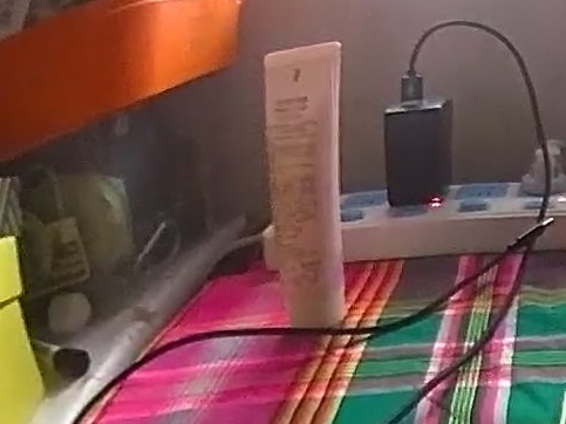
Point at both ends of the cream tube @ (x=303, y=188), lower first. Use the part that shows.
(x=314, y=331) and (x=304, y=45)

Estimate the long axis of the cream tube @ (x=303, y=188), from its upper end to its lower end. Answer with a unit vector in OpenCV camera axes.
(0.13, 0.98, 0.17)

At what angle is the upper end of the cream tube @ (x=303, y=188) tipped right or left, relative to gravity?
3 degrees right.

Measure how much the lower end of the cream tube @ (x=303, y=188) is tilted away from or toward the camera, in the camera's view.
9 degrees away.

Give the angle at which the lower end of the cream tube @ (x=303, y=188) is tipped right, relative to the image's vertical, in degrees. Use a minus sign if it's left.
2

